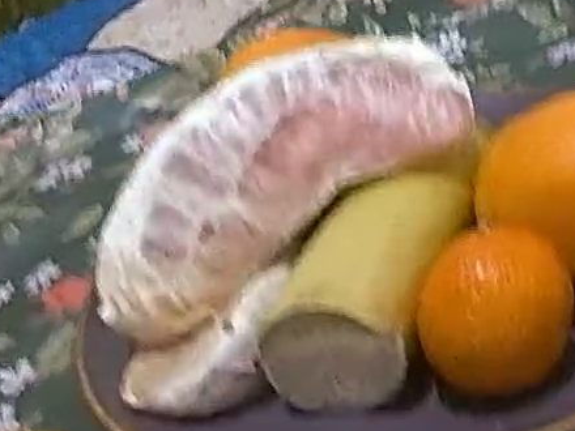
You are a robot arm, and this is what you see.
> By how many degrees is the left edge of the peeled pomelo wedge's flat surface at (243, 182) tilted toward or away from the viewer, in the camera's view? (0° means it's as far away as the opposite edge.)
5° away.
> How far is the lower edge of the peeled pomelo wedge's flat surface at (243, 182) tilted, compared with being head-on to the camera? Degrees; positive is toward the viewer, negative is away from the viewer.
22
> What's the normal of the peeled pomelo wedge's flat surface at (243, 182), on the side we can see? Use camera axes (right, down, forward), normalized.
x=-0.04, y=-0.33, z=-0.94
